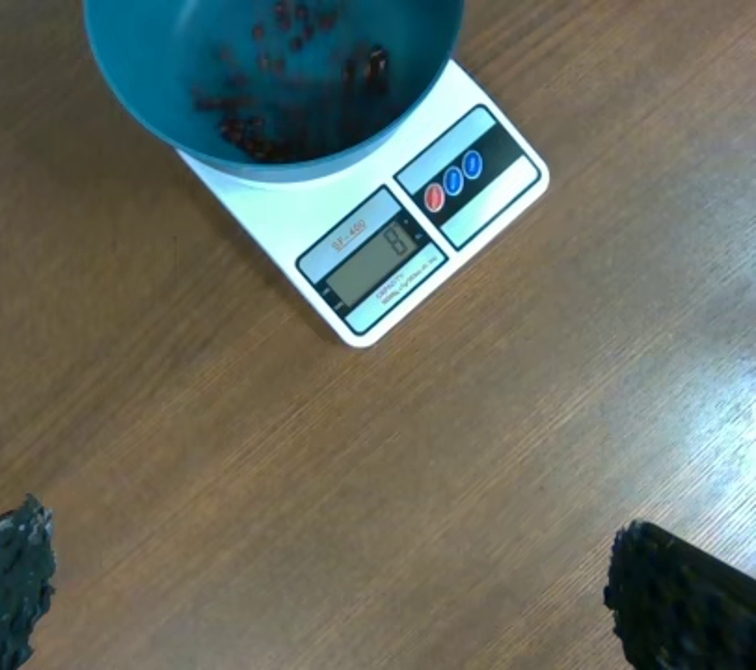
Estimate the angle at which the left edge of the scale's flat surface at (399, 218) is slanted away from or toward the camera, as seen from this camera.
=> Toward by 9 degrees.
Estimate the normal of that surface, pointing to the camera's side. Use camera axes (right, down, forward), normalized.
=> x=0.12, y=-0.03, z=-0.99
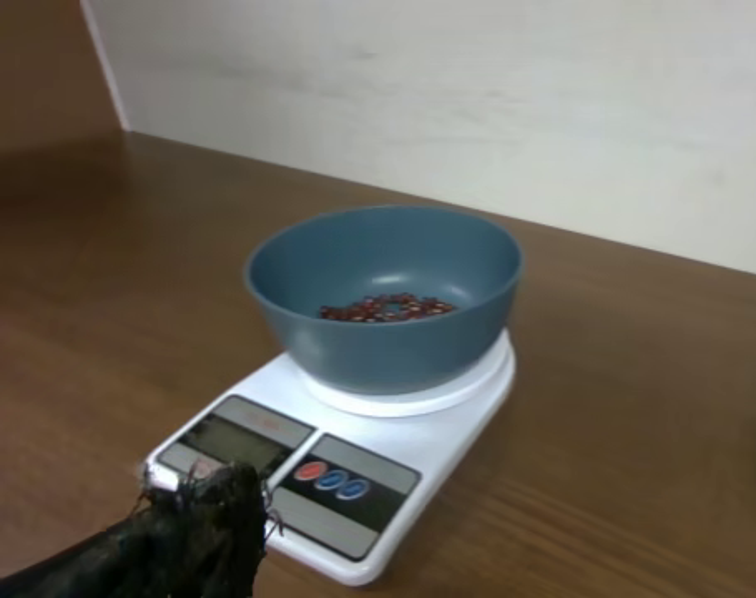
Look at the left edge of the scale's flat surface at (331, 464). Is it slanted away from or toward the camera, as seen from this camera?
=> Away.
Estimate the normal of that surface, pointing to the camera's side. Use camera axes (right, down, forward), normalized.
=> x=-0.13, y=-0.82, z=-0.56
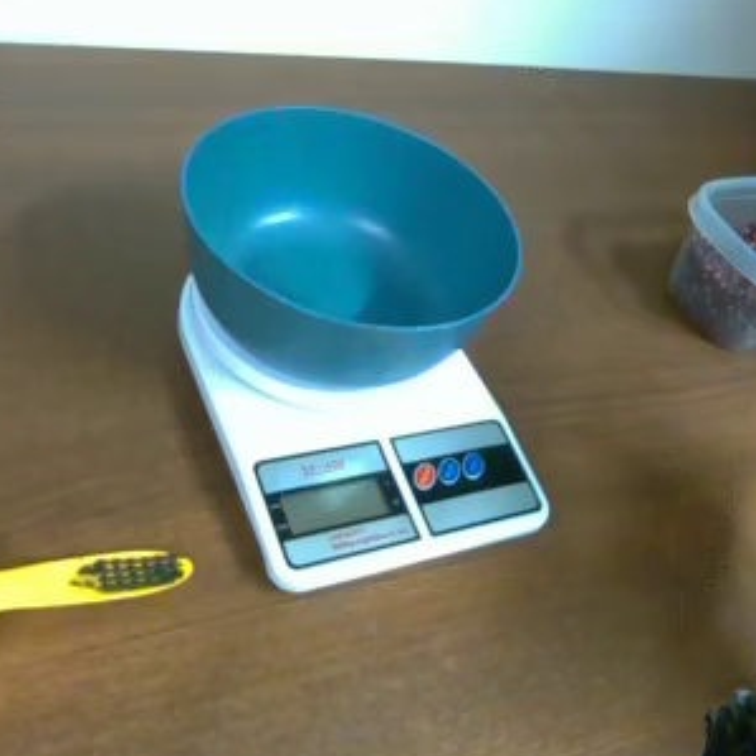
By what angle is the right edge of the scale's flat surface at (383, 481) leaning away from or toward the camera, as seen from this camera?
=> Away by 22 degrees.
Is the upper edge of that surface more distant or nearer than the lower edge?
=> More distant.
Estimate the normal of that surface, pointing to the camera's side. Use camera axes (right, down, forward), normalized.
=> x=0.32, y=-0.59, z=-0.74
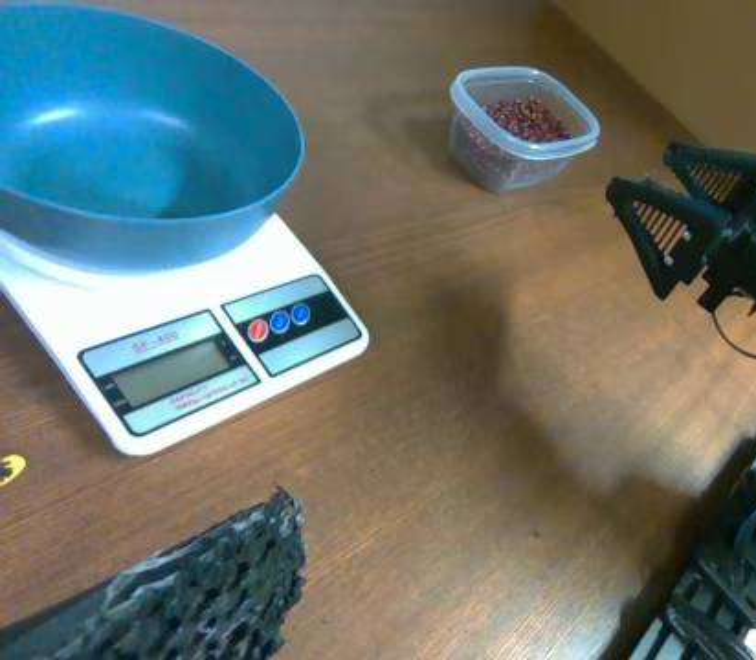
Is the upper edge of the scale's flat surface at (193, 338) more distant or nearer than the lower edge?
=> More distant.
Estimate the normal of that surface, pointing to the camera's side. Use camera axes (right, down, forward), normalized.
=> x=0.31, y=-0.51, z=-0.80
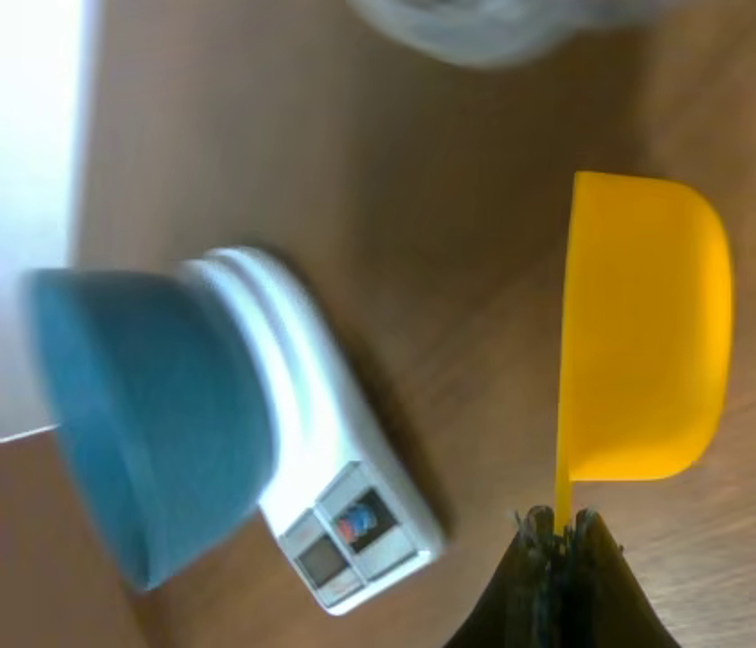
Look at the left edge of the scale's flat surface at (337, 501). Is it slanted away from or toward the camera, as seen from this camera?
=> Away.
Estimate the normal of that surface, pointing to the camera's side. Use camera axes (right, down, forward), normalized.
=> x=-0.77, y=0.29, z=-0.56
